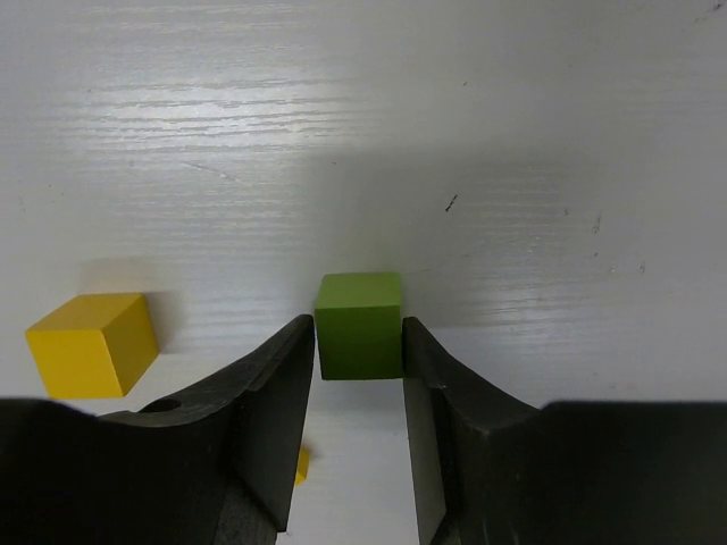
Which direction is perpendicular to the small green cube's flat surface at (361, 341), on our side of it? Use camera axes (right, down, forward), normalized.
(0.01, 0.36, -0.93)
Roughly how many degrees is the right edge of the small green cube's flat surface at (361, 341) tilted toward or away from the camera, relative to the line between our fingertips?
Away from the camera by 3 degrees
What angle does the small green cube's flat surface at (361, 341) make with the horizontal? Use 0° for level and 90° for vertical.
4 degrees
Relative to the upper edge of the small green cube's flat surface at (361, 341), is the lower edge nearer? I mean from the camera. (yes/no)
No
